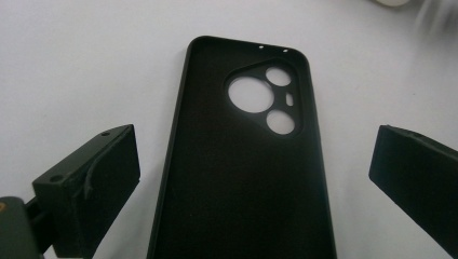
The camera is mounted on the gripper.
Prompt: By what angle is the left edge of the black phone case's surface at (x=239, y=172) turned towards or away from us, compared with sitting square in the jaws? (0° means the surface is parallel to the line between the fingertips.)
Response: Towards us by 9 deg.

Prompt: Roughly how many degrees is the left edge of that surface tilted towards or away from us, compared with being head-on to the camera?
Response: Towards us by 12 deg.

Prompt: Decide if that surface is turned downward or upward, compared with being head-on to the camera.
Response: Upward.

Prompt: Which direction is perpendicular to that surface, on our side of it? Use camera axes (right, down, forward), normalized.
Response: x=0.15, y=-0.48, z=-0.86

